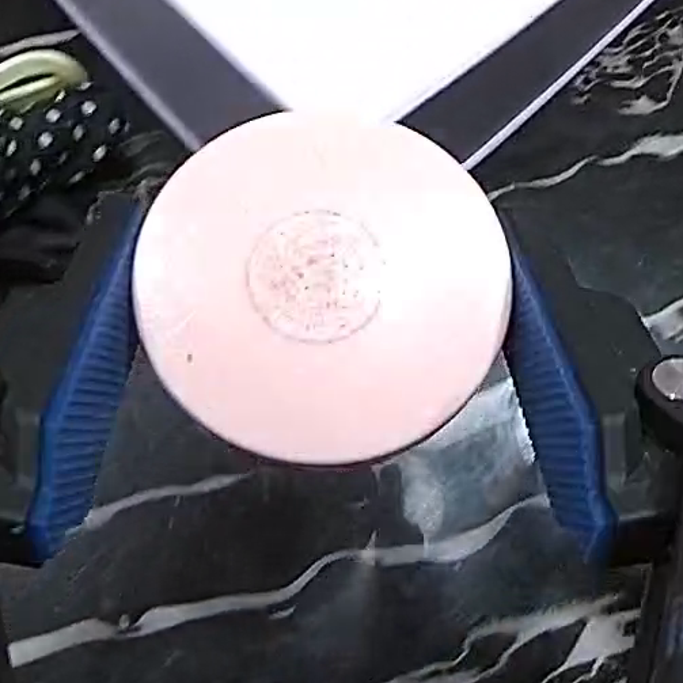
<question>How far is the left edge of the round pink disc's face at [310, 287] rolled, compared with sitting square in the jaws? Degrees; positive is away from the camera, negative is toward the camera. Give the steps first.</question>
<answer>Normal (right, down, forward): x=0.03, y=-0.23, z=-0.97
Line between the fingertips: x=1.00, y=-0.01, z=0.05
Result: 1</answer>
